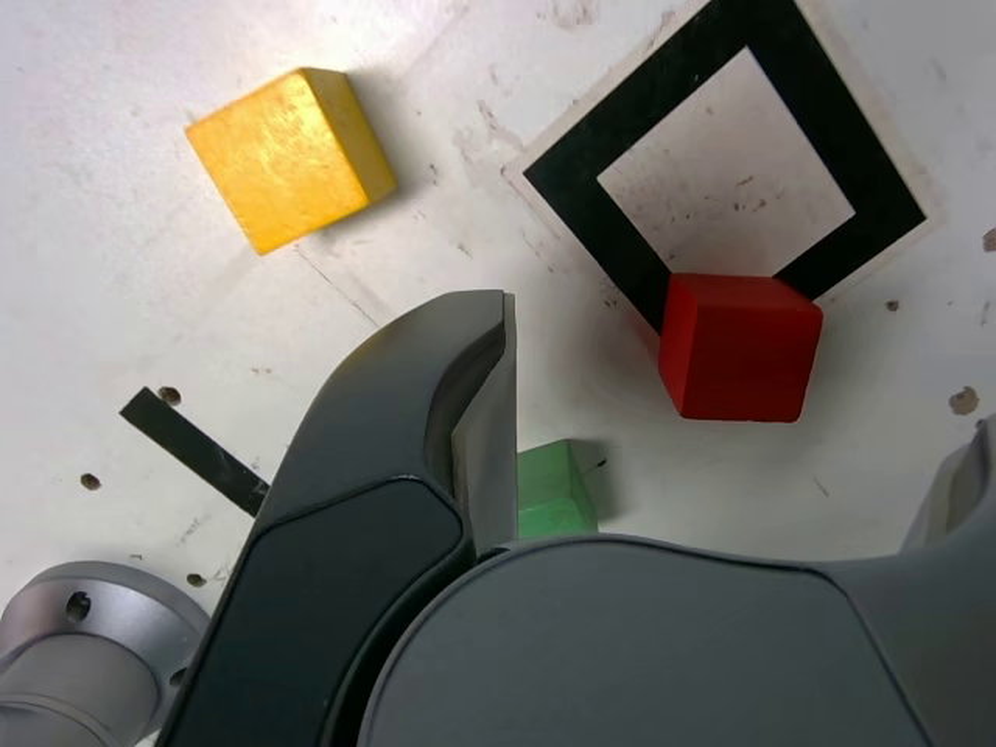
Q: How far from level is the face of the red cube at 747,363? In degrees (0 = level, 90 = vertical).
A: 1 degree
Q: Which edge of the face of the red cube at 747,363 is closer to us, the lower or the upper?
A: upper
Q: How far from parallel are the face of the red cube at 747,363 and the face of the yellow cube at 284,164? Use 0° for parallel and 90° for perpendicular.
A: 4 degrees
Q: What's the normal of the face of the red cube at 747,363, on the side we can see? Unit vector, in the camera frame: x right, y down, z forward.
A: (-0.03, 0.41, -0.91)
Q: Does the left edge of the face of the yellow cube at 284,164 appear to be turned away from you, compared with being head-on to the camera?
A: yes
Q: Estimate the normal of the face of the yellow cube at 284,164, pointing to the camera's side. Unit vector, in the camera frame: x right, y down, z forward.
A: (-0.09, 0.42, -0.90)
